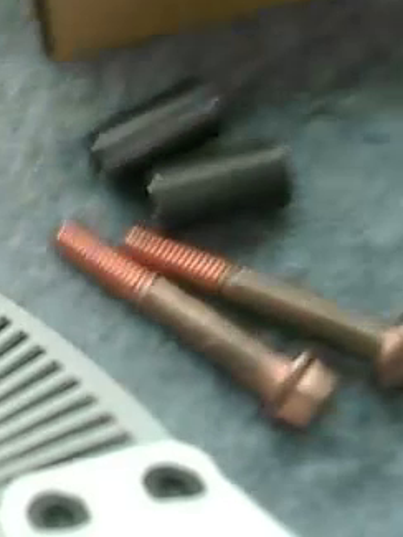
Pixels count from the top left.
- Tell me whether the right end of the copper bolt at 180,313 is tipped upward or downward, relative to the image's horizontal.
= down
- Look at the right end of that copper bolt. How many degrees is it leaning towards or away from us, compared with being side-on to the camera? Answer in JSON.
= {"direction": "towards", "degrees": 9}
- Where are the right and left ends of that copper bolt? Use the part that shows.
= 321,410 and 58,230
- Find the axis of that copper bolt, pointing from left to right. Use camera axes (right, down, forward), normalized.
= [0.83, 0.54, -0.16]
